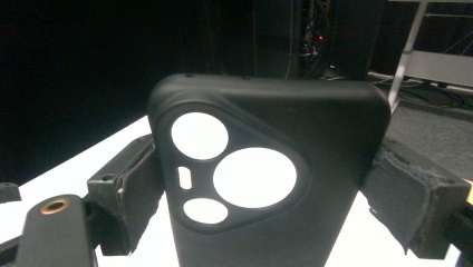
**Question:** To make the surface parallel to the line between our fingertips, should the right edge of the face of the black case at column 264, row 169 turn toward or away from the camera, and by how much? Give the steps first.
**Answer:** Normal (right, down, forward): x=0.00, y=0.43, z=-0.90
Line between the fingertips: x=1.00, y=0.01, z=0.01
Result: 0°

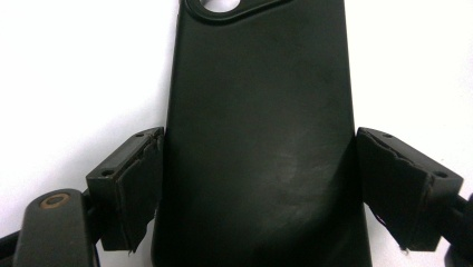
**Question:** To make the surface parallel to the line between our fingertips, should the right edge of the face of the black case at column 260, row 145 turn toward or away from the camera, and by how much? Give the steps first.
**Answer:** Normal (right, down, forward): x=0.01, y=-0.25, z=-0.97
Line between the fingertips: x=1.00, y=0.01, z=0.00
Result: 0°

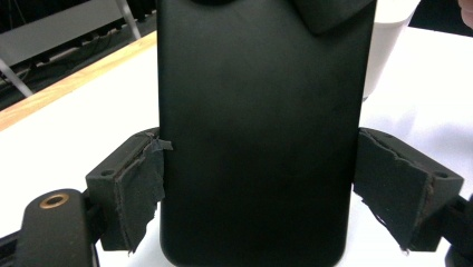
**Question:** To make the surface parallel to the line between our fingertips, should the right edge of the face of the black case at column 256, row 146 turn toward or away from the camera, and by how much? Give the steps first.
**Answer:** Normal (right, down, forward): x=-0.05, y=0.17, z=-0.98
Line between the fingertips: x=1.00, y=0.01, z=0.00
Result: Turn it away from the camera by 3°

